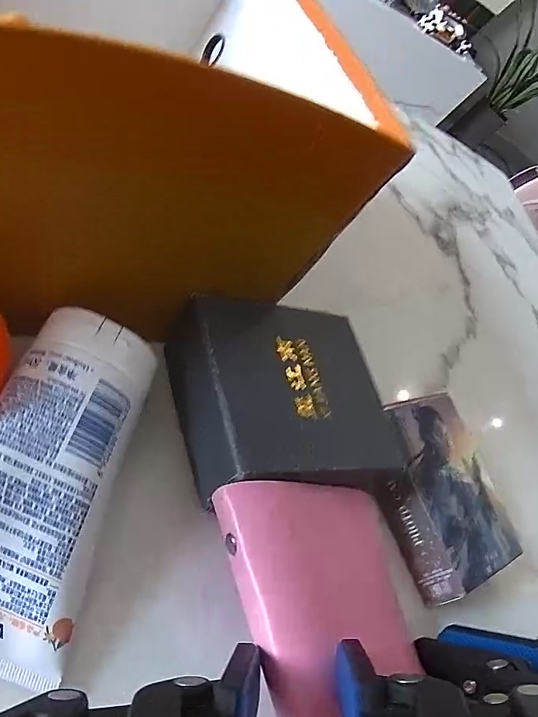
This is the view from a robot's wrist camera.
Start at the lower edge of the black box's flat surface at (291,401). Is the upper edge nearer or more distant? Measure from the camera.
more distant
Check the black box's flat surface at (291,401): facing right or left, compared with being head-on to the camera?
right
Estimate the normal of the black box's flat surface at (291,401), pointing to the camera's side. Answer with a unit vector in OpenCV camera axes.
(0.50, -0.54, -0.68)
